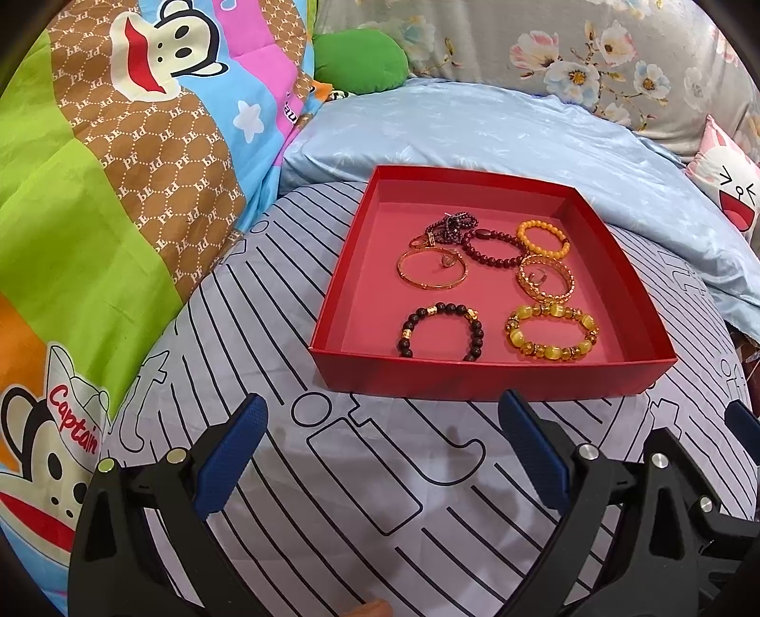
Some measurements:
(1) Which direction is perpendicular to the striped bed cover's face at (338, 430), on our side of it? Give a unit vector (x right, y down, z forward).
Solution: (-0.04, -0.65, -0.76)
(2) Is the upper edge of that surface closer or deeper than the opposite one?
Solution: Deeper.
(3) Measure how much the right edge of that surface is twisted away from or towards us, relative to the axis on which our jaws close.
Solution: Towards by 3 degrees.
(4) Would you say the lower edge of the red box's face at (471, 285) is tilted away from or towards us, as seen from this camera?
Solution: Towards.
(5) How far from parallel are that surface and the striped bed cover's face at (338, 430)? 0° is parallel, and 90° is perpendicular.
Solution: 1 degree.
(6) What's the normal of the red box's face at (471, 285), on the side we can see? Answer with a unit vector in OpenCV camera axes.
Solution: (-0.06, -0.64, -0.76)
